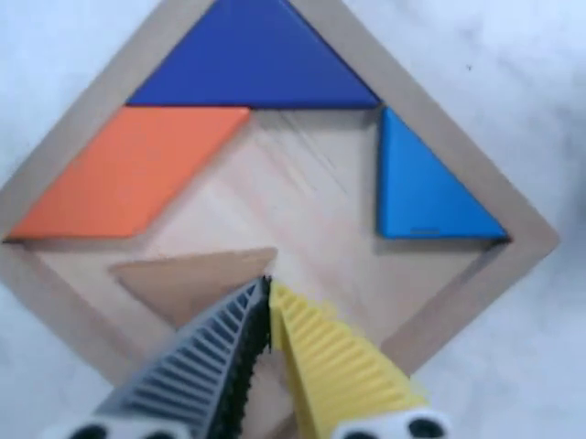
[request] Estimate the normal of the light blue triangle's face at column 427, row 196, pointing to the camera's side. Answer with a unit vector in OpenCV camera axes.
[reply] [-0.03, 0.11, -0.99]
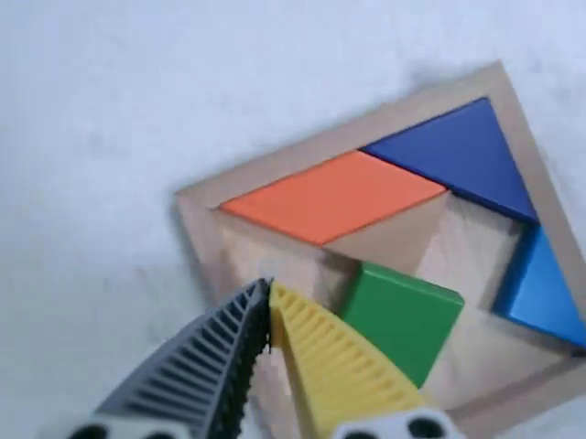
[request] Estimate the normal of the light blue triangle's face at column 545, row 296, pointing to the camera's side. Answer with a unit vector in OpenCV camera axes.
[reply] [0.12, -0.03, -0.99]
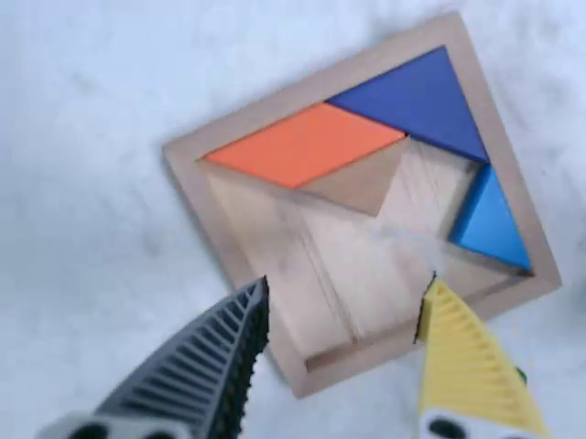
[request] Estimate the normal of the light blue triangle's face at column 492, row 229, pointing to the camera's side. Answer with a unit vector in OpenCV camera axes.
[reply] [0.11, 0.17, -0.98]
